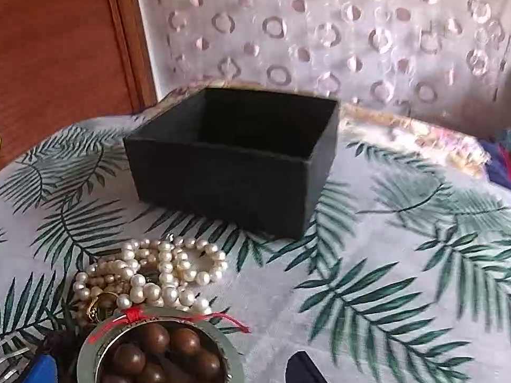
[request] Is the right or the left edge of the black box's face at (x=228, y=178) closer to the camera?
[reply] right
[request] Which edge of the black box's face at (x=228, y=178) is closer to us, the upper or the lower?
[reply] upper
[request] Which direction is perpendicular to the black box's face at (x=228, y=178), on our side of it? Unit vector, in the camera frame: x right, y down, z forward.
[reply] [-0.36, 0.53, -0.77]
